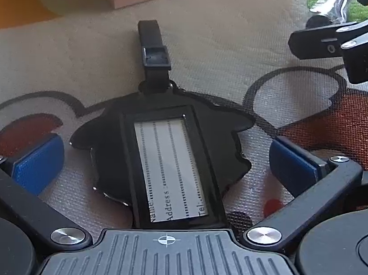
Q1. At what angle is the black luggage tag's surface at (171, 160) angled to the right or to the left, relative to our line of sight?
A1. 1 degree to the right

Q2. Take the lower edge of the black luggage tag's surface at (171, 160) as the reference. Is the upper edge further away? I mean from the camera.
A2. yep

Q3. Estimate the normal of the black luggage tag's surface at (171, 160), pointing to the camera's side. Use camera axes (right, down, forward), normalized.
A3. [0.04, -0.55, -0.83]

